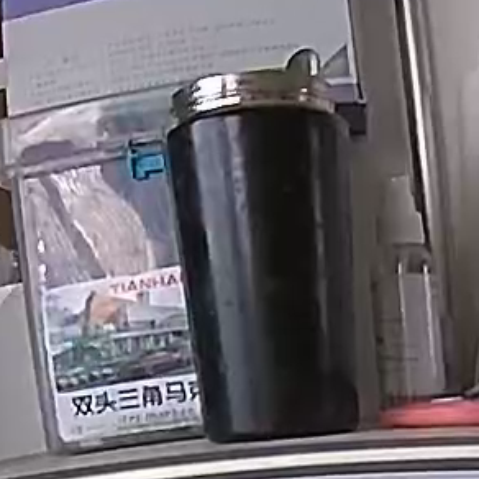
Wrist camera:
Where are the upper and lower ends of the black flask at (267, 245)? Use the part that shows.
(248, 54) and (286, 439)
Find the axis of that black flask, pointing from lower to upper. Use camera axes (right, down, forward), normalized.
(-0.10, -0.99, 0.13)
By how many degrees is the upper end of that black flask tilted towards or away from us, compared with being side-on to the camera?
7 deg away from us
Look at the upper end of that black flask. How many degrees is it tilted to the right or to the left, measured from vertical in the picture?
6 deg to the left
